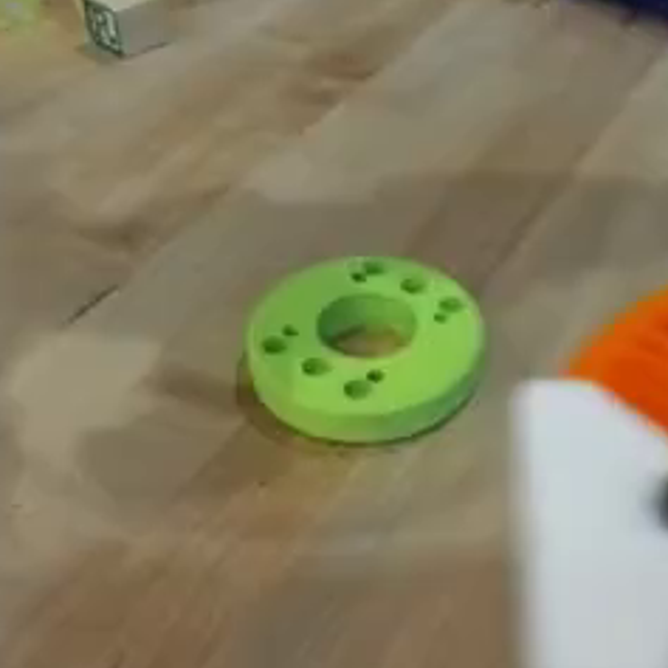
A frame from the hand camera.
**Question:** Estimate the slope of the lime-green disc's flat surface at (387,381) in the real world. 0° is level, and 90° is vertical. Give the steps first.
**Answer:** Normal (right, down, forward): [-0.04, -0.73, -0.69]
Up: [-0.05, -0.74, -0.67]
Result: 1 degree.

